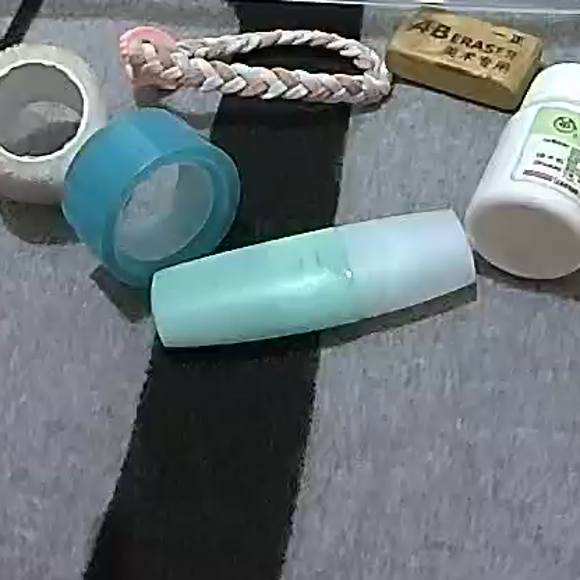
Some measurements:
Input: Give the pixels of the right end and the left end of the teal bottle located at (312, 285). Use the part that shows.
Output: (471, 247) and (150, 315)
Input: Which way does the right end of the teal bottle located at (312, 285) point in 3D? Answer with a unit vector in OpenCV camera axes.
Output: [0.98, -0.21, 0.03]
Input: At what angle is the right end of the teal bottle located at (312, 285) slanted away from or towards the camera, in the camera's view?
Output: 3° away
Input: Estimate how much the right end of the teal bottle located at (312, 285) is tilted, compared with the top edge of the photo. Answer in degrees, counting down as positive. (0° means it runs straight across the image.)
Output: -12
